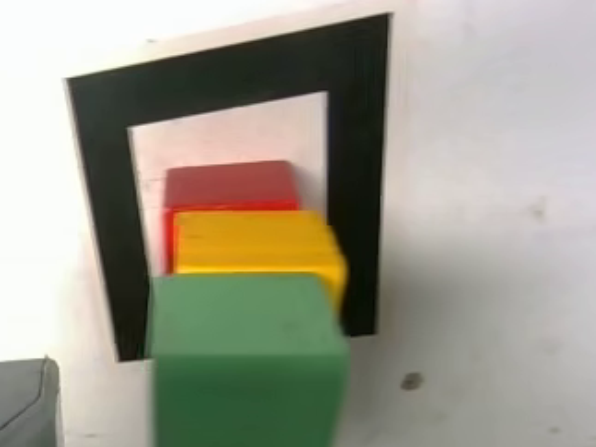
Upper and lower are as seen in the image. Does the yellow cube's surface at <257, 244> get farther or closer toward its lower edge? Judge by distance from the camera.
closer
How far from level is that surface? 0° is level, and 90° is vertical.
89 deg
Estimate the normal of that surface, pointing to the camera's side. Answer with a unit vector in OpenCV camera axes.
x=0.09, y=-0.94, z=-0.32
